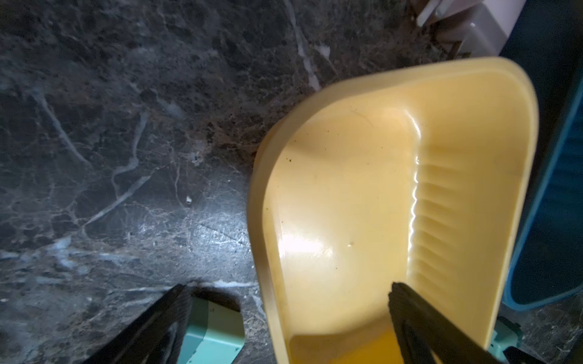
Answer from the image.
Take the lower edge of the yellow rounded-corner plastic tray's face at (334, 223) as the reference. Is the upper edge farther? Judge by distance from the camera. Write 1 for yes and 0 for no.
0
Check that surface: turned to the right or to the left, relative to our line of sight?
To the right
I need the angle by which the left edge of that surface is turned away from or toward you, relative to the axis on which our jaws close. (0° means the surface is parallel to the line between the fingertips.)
16 deg toward me
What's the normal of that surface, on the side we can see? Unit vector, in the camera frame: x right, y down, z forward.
x=0.29, y=0.29, z=-0.91
